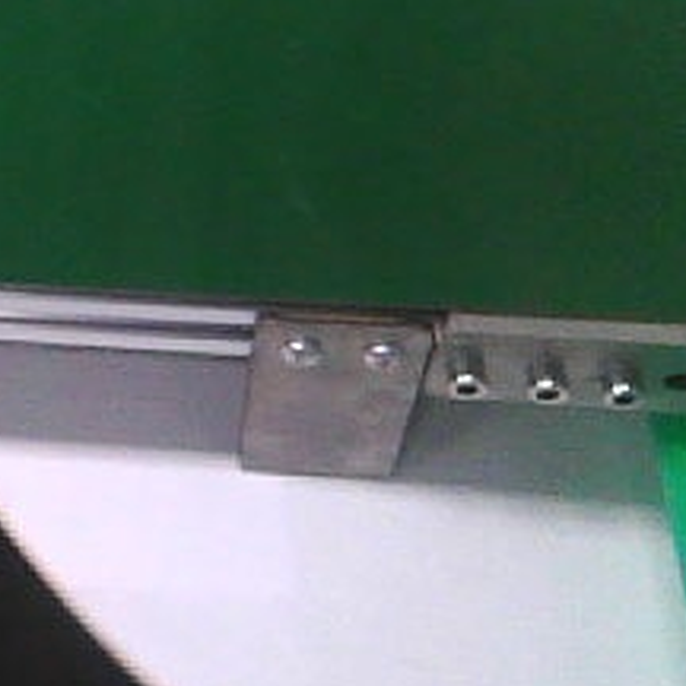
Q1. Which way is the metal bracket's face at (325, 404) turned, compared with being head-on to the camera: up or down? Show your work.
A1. Normal (right, down, forward): x=0.02, y=0.86, z=-0.51
Result: down

